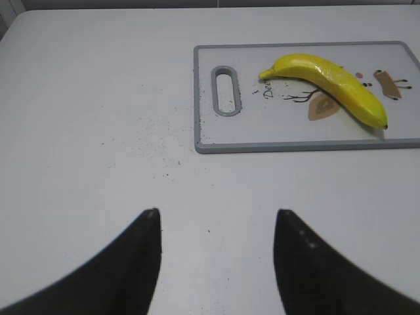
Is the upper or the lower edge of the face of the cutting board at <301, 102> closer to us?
The lower edge
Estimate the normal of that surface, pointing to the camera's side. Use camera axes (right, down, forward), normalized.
(-0.03, -0.60, -0.80)
